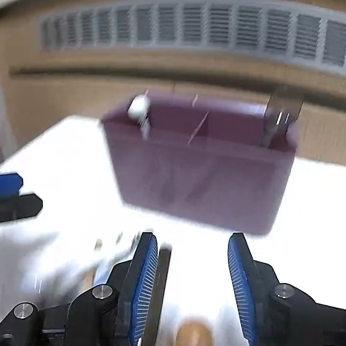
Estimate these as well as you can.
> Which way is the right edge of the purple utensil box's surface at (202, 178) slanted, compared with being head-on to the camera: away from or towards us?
towards us
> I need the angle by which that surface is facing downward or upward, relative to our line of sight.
40 deg downward
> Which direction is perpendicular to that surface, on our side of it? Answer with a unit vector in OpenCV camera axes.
[-0.37, 0.60, -0.71]
